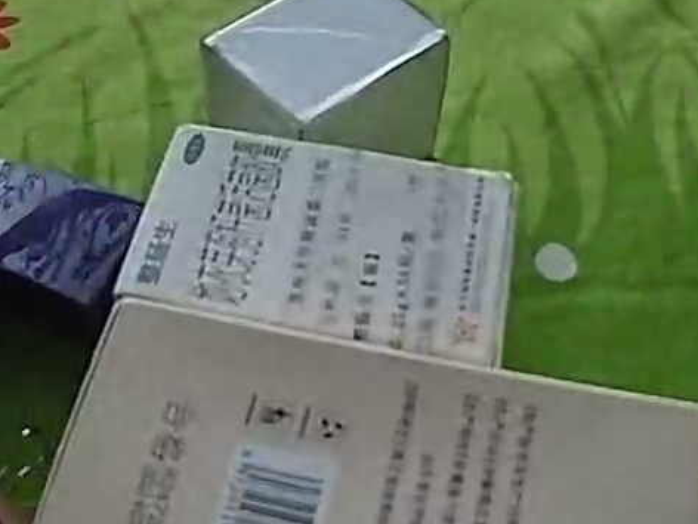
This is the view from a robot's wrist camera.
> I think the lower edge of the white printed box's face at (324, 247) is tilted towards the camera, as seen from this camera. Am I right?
Yes
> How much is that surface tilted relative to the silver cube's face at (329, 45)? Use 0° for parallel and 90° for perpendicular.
2°
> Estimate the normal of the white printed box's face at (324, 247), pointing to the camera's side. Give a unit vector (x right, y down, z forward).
[0.01, -0.52, -0.86]
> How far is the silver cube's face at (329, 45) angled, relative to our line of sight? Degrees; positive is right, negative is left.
2
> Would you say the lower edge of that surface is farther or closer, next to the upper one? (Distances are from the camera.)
Closer
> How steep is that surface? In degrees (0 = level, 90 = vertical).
4°
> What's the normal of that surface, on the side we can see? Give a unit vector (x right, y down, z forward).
[0.05, -0.53, -0.84]
